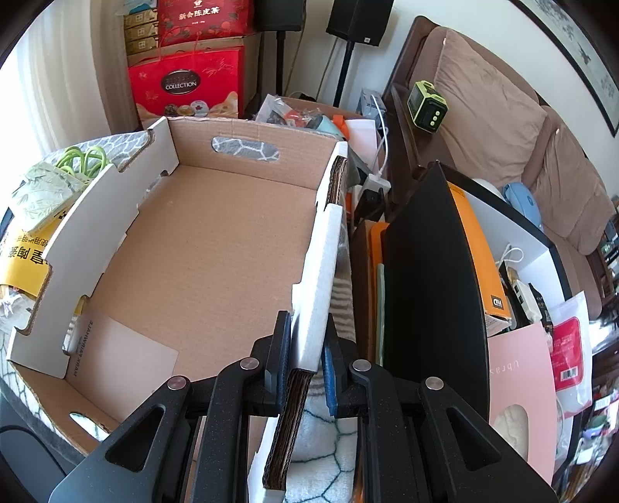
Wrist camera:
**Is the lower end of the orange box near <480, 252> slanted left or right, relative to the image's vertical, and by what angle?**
19° right

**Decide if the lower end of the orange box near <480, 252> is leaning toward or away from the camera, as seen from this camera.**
Toward

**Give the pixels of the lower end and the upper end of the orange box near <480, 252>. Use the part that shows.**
<499, 326> and <451, 181>

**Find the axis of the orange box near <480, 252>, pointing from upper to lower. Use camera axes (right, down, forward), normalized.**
(-0.17, 0.76, -0.63)

